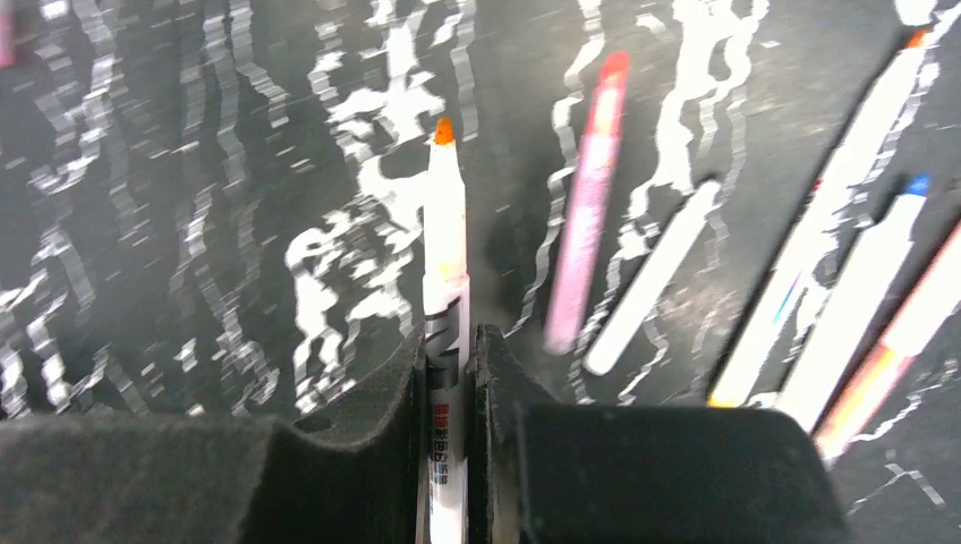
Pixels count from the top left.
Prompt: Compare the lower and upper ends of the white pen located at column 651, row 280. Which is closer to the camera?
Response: Upper.

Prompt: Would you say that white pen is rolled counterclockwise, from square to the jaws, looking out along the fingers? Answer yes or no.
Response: No.

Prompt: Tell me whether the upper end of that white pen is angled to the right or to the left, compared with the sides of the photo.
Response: Right.

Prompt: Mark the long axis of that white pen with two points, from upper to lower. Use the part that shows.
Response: column 716, row 181 and column 591, row 372

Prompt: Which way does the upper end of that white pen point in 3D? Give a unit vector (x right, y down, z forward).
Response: (0.43, -0.84, -0.33)

